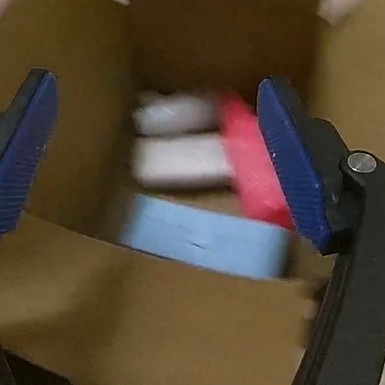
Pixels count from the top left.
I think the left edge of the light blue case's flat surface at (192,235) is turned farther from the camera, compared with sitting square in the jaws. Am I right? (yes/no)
yes
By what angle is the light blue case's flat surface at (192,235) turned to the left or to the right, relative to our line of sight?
7 degrees left
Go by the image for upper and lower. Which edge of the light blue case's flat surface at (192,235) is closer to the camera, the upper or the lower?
lower
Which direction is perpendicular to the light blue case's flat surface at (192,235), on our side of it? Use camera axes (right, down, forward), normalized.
[-0.13, -0.31, -0.94]
